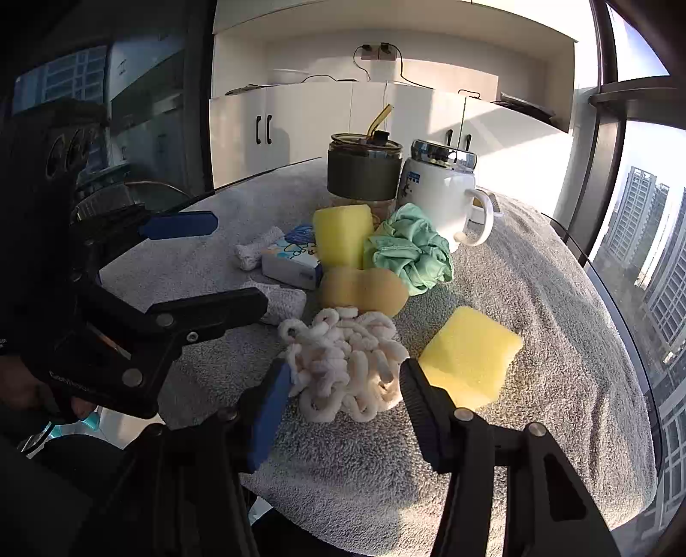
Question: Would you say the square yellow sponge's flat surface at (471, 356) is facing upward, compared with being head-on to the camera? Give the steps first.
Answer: Normal (right, down, forward): x=0.05, y=-0.81, z=-0.58
Result: Yes.

